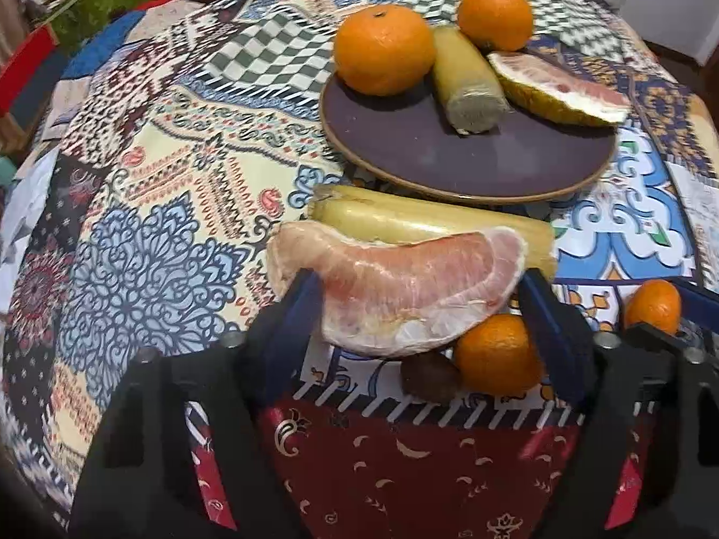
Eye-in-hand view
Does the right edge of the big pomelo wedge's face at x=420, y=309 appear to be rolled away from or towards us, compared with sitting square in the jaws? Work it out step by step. Normal (right, down, forward): x=-0.37, y=-0.05, z=-0.93
Line between the fingertips: x=0.99, y=0.03, z=-0.17
Result: Towards.
